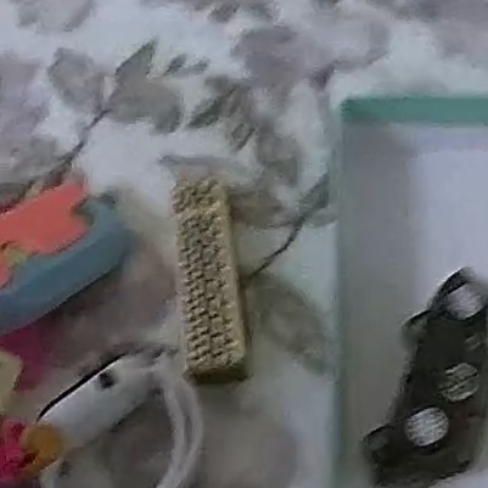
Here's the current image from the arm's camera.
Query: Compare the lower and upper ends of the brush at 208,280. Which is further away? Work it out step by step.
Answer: Ends: upper 197,176; lower 219,383
Axis, lower to upper (right, down, forward): [-0.12, -0.83, 0.55]
Result: The upper end
